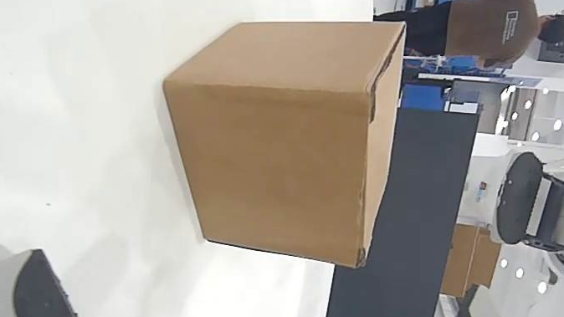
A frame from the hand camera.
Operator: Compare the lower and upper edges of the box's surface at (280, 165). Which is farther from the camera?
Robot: the lower edge
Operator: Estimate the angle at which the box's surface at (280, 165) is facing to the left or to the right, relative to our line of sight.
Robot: 21 degrees to the left
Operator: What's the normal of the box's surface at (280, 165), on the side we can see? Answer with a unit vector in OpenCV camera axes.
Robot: [-0.31, 0.46, -0.83]
